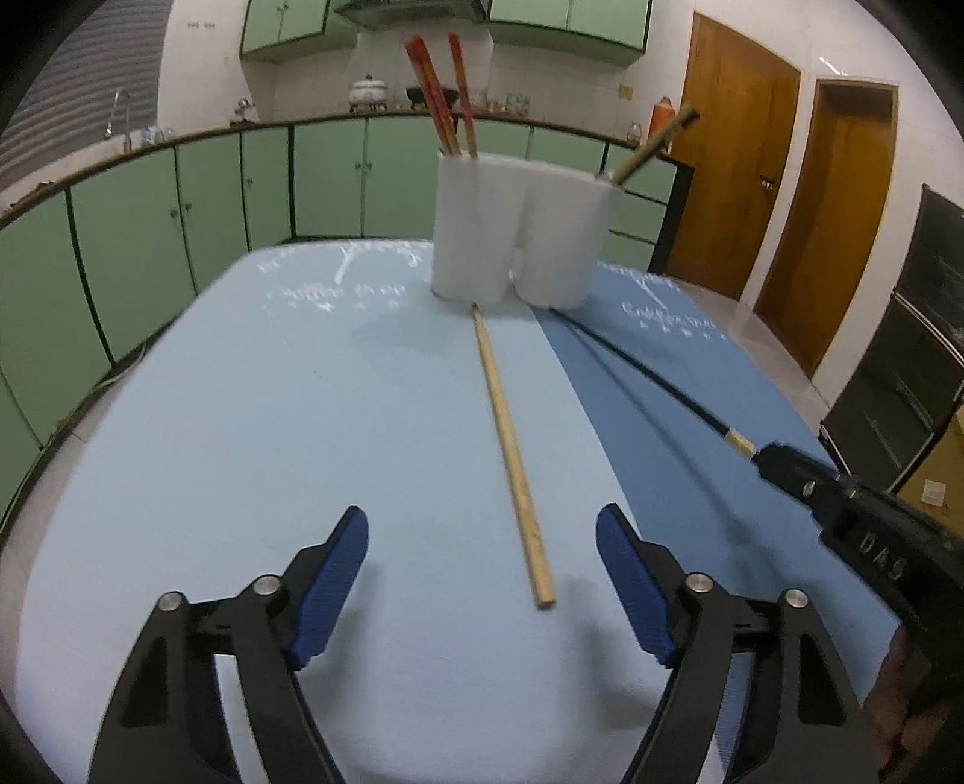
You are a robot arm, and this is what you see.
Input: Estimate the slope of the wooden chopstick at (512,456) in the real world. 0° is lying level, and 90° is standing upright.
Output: 1°
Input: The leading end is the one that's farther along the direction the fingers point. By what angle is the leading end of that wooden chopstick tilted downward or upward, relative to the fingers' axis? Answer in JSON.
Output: {"direction": "up", "degrees": 27}
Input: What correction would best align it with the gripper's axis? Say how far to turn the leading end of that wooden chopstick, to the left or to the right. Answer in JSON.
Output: {"turn": "right", "degrees": 8}
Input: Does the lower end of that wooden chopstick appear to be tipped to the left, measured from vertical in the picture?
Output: no
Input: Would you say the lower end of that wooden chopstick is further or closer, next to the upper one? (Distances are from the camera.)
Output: closer
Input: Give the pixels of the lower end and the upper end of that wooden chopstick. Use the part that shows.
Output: (547,608) and (474,304)
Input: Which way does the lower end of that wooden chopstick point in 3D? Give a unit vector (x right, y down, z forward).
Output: x=0.13, y=0.63, z=-0.76
